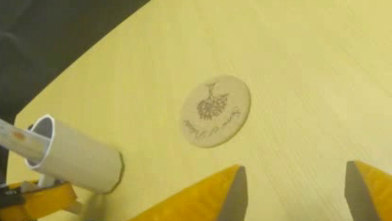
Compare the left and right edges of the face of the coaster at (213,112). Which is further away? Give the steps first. Normal (right, down, forward): x=-0.61, y=-0.43, z=-0.66
Result: the left edge
